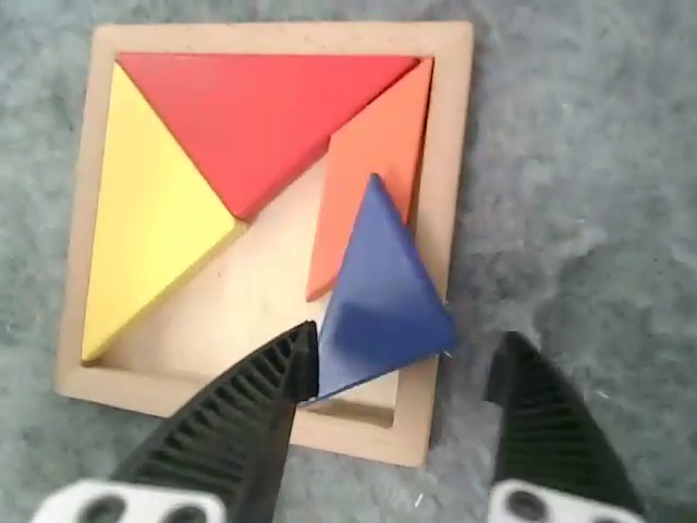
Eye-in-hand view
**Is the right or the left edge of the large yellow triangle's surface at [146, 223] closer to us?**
The right edge

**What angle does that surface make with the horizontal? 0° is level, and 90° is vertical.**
0 degrees

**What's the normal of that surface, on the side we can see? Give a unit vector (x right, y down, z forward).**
x=-0.27, y=-0.03, z=-0.96

